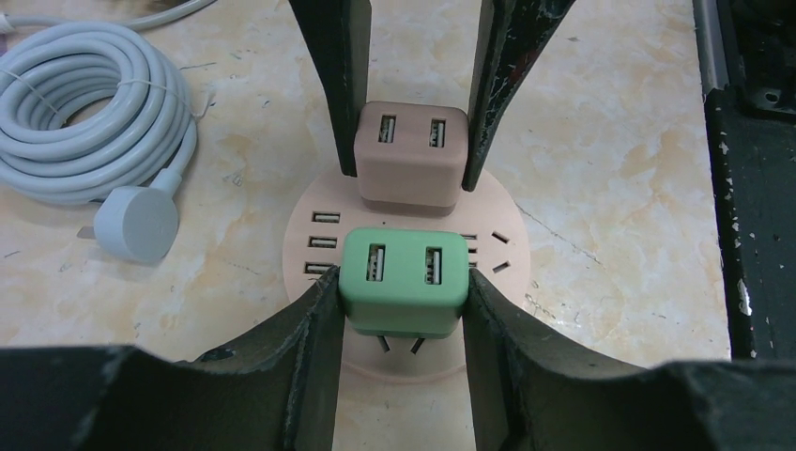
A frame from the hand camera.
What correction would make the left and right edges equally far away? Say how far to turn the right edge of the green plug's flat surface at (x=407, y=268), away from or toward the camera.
Turn it 2 degrees toward the camera.
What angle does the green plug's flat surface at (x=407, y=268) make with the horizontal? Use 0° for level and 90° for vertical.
3 degrees.
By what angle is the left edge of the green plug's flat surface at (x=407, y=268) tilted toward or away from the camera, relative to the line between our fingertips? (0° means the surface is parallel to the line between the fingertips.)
1 degree toward.
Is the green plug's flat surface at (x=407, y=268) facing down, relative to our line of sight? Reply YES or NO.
NO
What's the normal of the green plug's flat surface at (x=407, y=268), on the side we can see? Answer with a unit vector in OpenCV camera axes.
x=0.00, y=-0.41, z=-0.91
